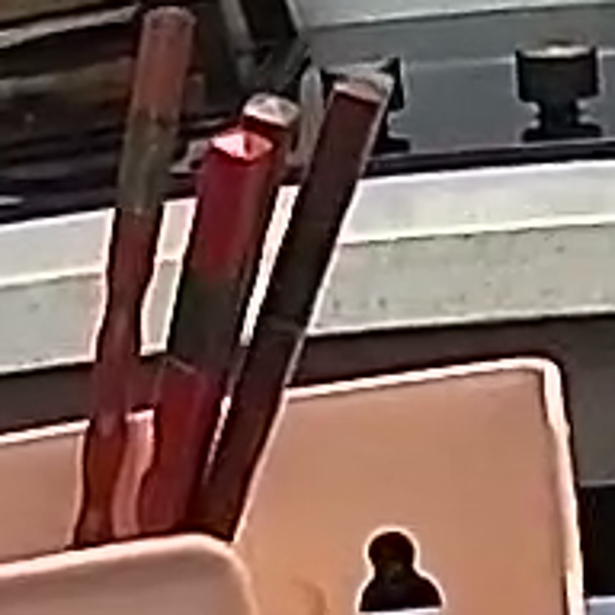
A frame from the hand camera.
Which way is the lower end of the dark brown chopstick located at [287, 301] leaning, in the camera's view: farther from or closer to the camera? farther from the camera
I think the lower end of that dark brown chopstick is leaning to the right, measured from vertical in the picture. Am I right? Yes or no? no
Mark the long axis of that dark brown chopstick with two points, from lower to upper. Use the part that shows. [208, 533] and [371, 71]
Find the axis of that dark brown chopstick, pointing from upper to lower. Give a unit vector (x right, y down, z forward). (-0.29, 0.84, 0.45)
